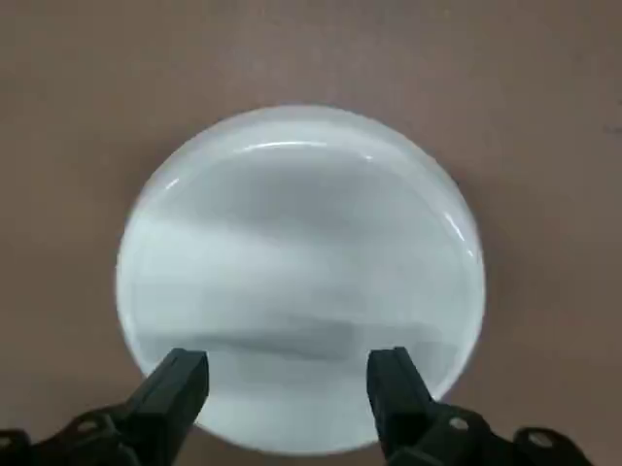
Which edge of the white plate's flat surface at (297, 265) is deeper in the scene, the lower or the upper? the lower edge
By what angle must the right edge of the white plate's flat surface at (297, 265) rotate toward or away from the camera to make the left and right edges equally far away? turn it 5 deg away from the camera
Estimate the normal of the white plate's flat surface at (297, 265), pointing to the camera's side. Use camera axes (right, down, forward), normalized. [-0.04, 0.27, -0.96]
